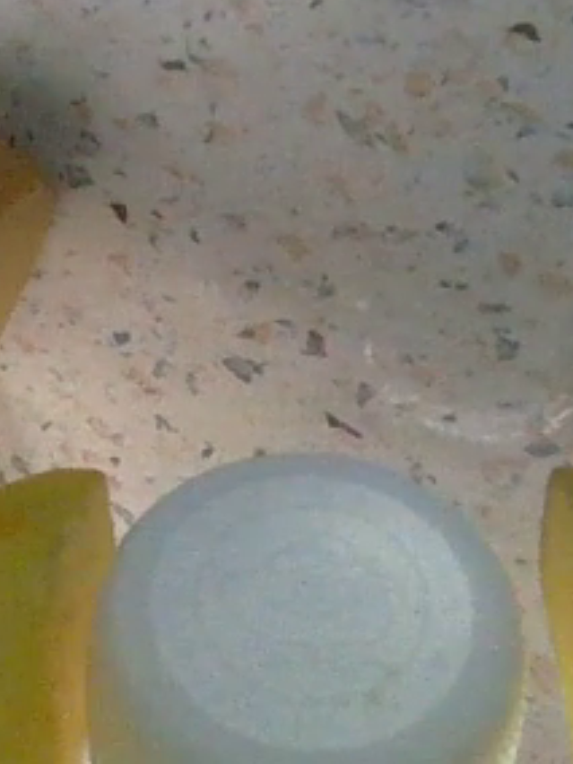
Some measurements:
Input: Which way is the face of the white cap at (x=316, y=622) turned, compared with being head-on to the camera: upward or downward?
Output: Upward.
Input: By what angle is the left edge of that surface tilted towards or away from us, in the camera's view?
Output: Towards us by 1°.
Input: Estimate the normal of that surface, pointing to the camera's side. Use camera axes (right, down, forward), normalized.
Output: x=0.00, y=-0.58, z=-0.81
